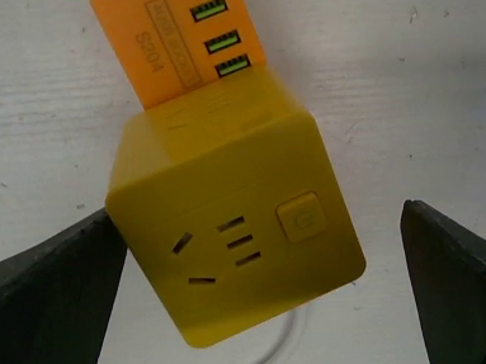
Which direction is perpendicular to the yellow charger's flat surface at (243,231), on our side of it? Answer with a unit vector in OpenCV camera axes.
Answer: (0.08, 0.43, -0.90)
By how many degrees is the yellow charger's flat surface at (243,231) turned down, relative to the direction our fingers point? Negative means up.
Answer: -29
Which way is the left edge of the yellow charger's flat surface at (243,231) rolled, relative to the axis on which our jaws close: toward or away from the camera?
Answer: toward the camera
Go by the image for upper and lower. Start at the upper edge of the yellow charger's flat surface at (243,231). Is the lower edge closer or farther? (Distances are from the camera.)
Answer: farther
